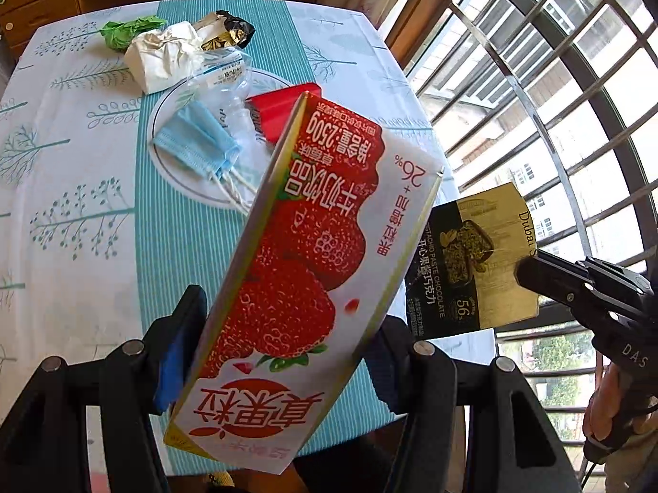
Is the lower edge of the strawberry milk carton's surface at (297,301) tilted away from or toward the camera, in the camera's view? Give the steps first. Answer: Normal (right, down, forward): [0.24, 0.16, -0.96]
Result: away
